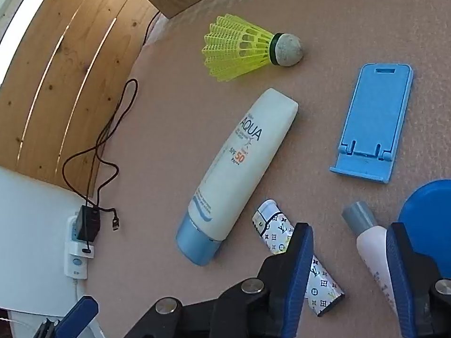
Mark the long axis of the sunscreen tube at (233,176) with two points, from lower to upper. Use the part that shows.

(187,259) and (285,95)

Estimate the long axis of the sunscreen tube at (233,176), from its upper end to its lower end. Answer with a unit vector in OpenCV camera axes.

[-0.51, 0.83, 0.22]

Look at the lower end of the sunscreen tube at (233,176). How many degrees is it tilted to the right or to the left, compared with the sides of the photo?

Left by 31 degrees

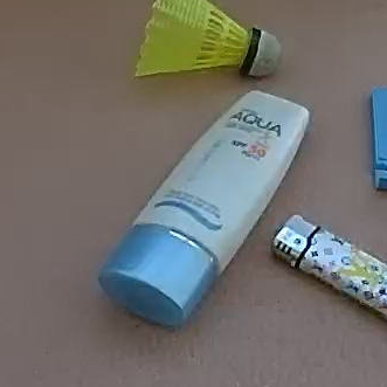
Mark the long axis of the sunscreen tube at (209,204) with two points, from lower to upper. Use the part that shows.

(130,313) and (289,96)

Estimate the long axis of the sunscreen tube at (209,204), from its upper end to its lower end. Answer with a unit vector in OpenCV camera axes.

[-0.49, 0.64, -0.60]

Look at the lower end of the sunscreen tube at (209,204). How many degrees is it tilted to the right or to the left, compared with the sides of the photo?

Left by 36 degrees

